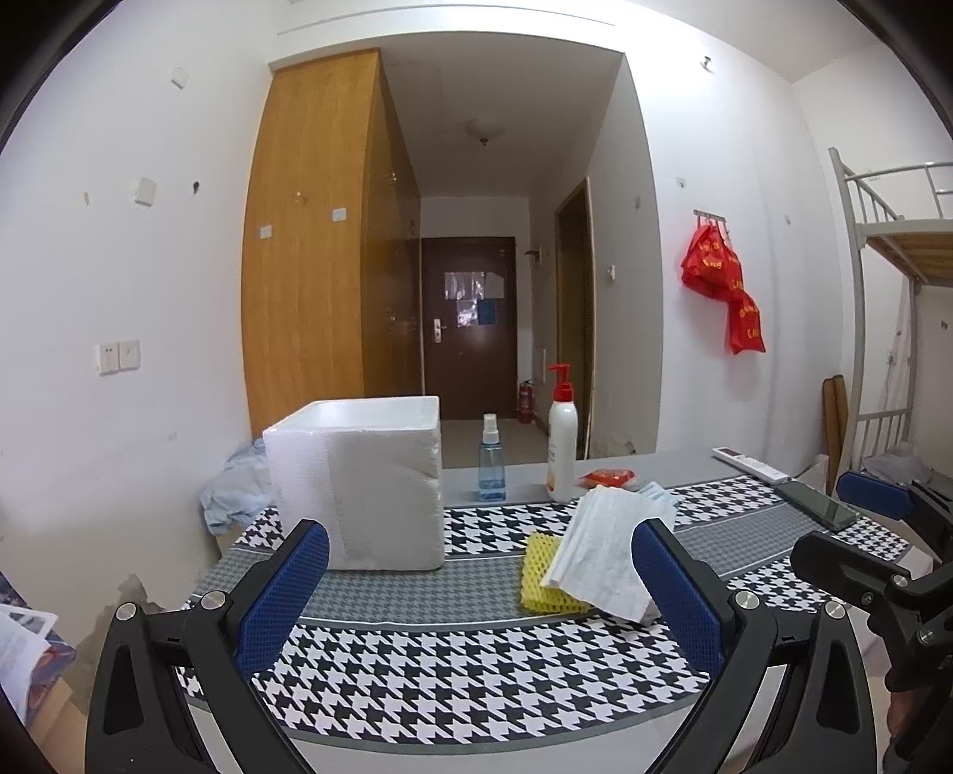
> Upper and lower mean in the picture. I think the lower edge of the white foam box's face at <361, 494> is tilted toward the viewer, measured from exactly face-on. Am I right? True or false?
False
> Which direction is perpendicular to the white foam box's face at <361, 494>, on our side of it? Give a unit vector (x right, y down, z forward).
(0.11, 0.15, -0.98)
